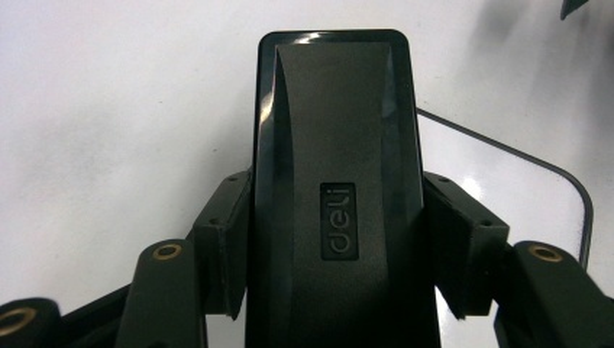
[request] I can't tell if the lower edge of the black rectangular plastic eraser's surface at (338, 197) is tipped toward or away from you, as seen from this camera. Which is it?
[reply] toward
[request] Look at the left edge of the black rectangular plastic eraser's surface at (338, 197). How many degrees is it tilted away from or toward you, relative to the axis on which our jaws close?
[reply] 1° away
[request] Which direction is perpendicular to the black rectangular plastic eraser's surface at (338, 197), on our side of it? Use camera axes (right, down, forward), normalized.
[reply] x=-0.01, y=-0.24, z=-0.97
